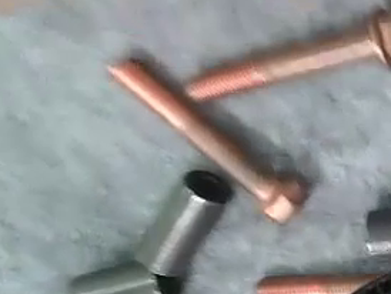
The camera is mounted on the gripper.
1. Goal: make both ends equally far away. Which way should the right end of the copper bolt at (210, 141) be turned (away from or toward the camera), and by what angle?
turn it away from the camera by 16 degrees
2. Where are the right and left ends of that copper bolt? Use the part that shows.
(294, 212) and (115, 61)
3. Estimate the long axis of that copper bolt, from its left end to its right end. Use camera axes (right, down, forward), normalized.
x=0.71, y=0.65, z=-0.28
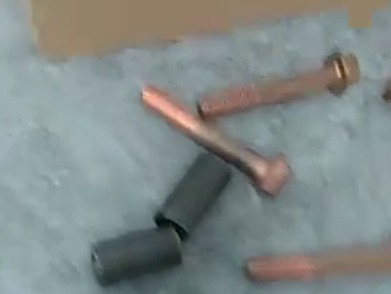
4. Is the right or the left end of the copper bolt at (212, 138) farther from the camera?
the left end
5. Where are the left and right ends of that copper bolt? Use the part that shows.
(141, 91) and (283, 185)
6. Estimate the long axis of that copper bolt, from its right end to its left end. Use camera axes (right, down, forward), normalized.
x=-0.80, y=-0.54, z=0.26
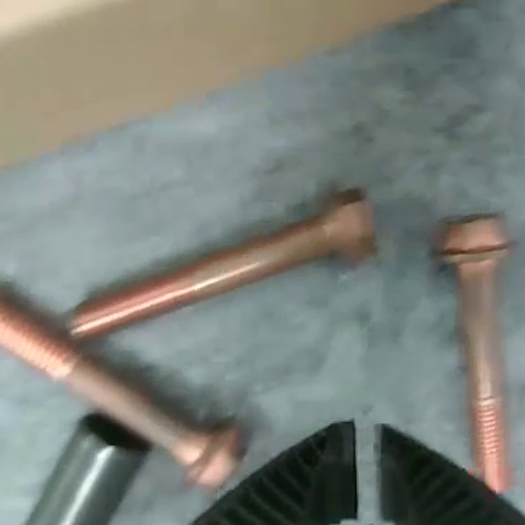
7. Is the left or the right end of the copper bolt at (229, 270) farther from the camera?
the left end
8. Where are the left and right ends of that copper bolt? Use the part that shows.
(69, 327) and (374, 217)
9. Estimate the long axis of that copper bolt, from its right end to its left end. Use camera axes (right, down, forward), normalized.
x=-0.92, y=0.35, z=0.19
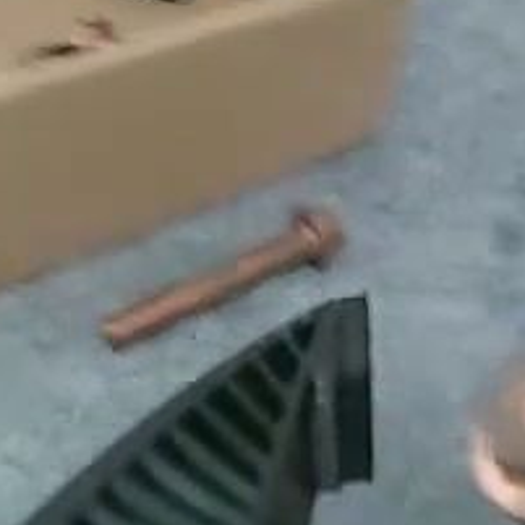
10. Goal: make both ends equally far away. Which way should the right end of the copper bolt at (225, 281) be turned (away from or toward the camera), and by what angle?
turn it toward the camera by 19 degrees
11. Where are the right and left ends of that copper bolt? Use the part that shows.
(340, 226) and (104, 338)
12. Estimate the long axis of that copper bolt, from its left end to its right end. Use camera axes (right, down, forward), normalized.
x=0.85, y=-0.40, z=0.35
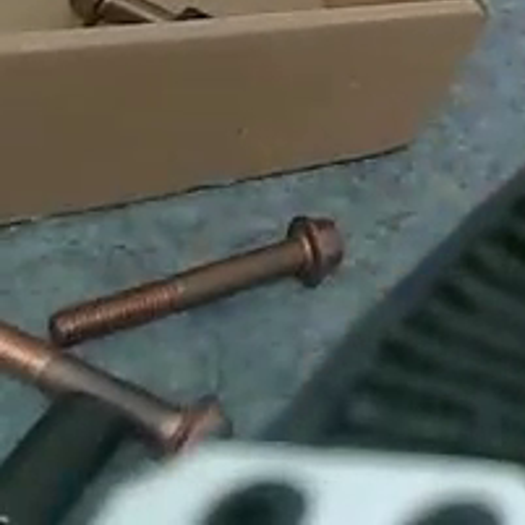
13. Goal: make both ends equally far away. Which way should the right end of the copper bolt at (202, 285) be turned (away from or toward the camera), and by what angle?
turn it toward the camera by 22 degrees
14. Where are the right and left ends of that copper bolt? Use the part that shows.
(342, 241) and (50, 331)
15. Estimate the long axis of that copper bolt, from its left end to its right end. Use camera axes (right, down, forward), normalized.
x=0.88, y=-0.24, z=0.41
